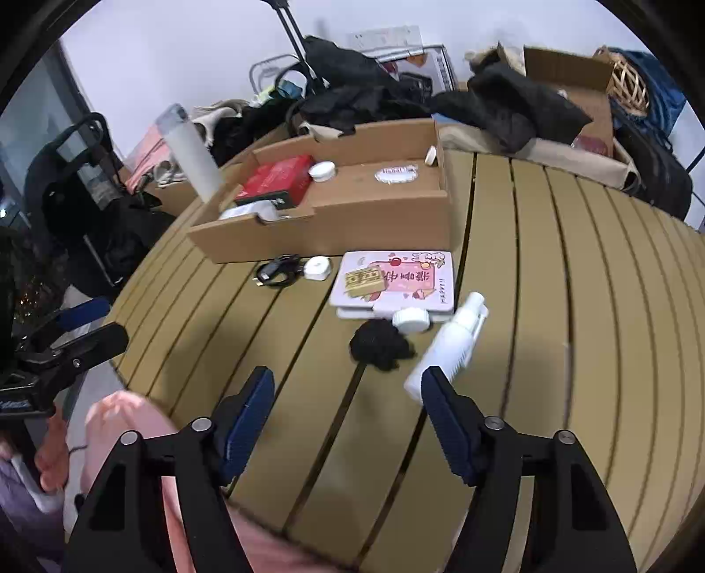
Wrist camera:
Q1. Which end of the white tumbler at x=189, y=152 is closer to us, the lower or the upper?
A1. upper

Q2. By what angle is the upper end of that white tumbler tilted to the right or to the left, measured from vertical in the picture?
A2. left by 29°

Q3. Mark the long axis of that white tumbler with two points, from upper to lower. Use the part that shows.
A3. x=165, y=108 and x=215, y=197

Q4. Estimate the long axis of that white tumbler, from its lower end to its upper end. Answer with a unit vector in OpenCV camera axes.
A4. [-0.20, -0.59, -0.78]

